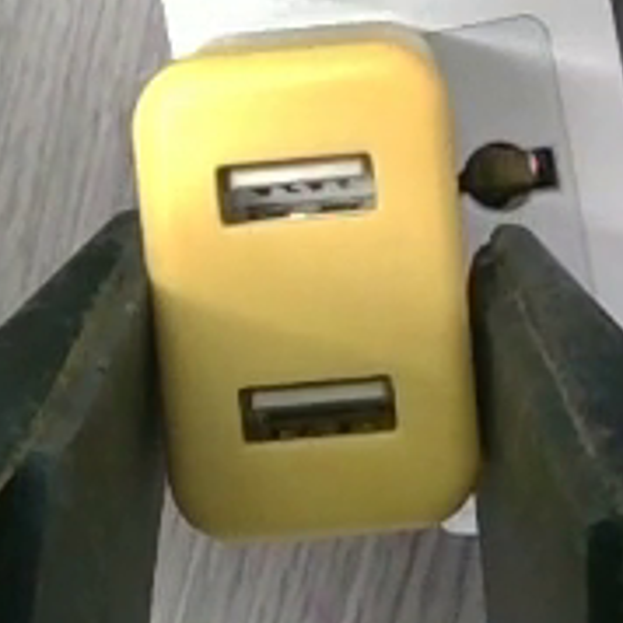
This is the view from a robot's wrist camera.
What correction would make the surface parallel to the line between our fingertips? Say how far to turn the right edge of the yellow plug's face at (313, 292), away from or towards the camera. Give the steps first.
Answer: Normal (right, down, forward): [-0.04, 0.22, -0.98]
Line between the fingertips: [1.00, 0.00, -0.02]
Result: Turn it 1° away from the camera.
